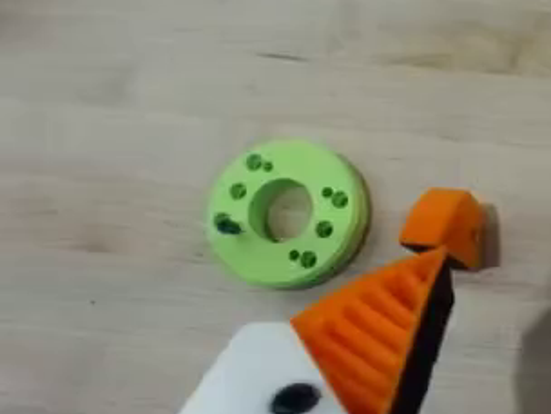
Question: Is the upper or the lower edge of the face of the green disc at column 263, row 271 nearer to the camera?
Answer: the lower edge

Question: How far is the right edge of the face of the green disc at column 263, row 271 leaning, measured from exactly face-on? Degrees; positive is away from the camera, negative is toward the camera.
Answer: -27

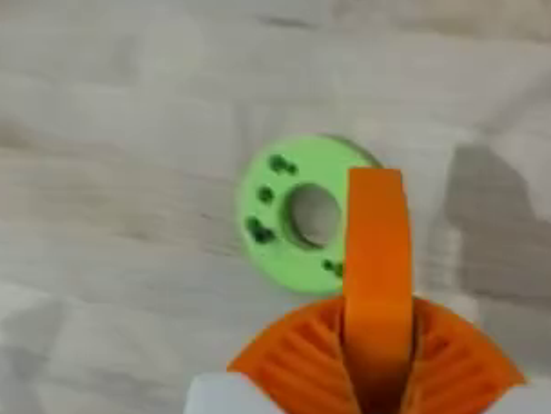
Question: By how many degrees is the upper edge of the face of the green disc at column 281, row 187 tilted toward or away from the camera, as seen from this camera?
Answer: toward the camera by 3 degrees

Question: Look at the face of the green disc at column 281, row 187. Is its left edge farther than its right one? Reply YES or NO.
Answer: YES

